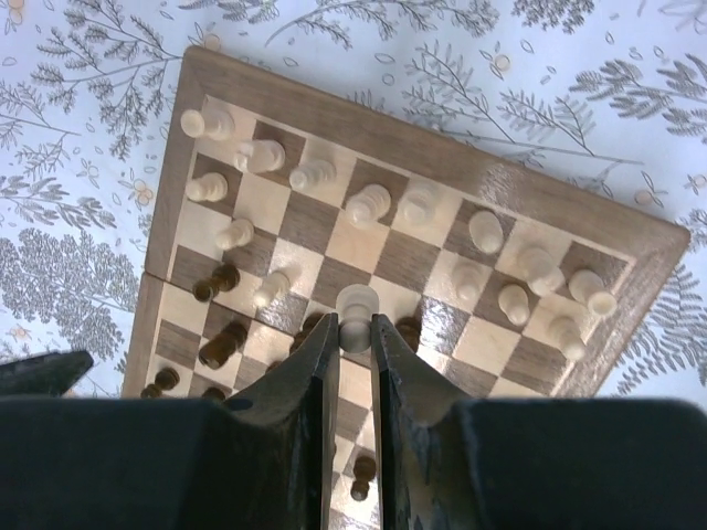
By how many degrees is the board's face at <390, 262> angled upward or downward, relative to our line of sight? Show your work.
Normal (right, down, forward): [-0.20, 0.27, -0.94]
Result: Down by 15°
